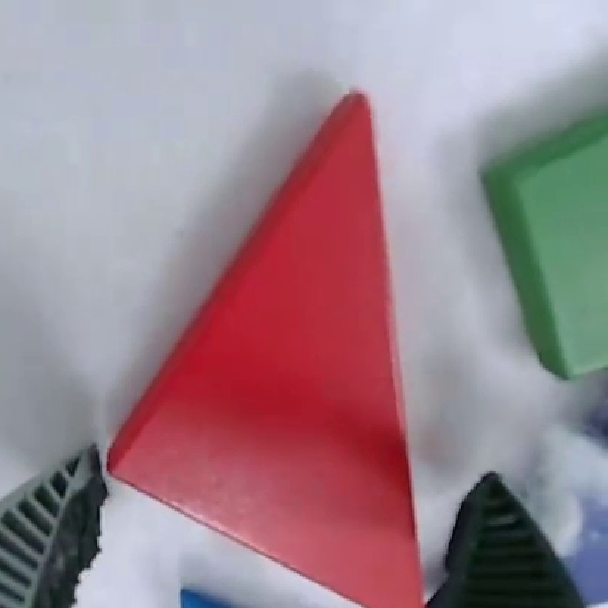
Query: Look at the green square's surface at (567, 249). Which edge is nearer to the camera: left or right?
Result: The left edge.
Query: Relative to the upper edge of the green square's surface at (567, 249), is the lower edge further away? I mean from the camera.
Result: Yep.
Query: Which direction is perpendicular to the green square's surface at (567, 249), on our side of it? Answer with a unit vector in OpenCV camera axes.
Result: x=0.21, y=0.29, z=-0.93
